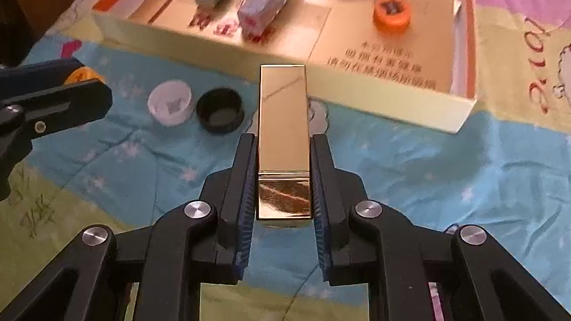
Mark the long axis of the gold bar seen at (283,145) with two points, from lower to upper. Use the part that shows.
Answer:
(286,225) and (281,64)
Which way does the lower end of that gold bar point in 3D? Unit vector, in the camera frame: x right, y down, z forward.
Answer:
(0.03, 0.96, -0.29)
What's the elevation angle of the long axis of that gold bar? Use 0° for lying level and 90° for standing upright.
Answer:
10 degrees
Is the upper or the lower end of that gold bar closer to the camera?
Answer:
the lower end
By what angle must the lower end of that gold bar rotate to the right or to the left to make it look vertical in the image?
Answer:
turn it to the left by 2 degrees
